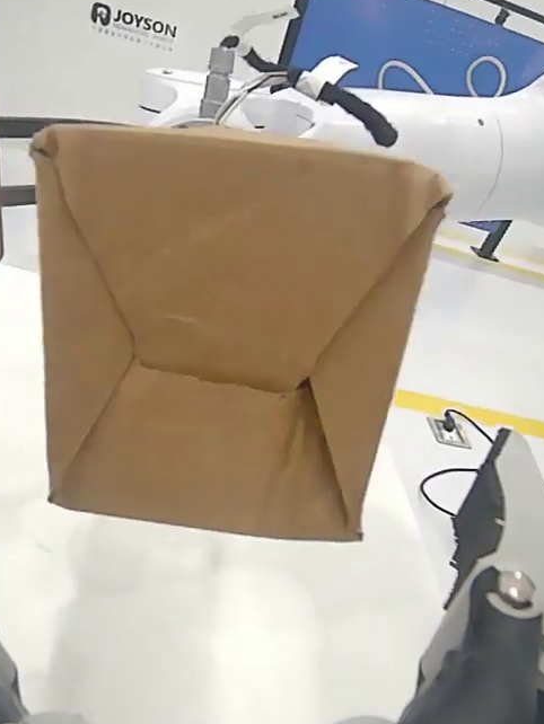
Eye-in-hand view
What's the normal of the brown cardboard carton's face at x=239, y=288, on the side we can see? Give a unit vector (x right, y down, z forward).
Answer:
[0.02, 0.46, -0.89]
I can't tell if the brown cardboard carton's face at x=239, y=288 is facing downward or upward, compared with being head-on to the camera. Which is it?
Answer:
Downward.
